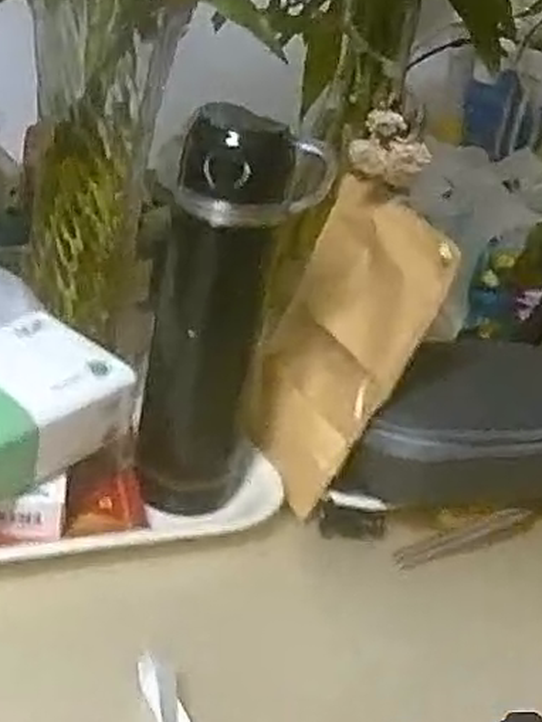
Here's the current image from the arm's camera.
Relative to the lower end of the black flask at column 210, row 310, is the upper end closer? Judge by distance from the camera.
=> Yes.
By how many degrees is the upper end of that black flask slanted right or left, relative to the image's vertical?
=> Right by 11°.
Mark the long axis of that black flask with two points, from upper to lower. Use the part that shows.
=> column 251, row 108 and column 171, row 513
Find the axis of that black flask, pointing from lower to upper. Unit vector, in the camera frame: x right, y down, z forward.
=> x=0.21, y=-0.89, z=-0.40
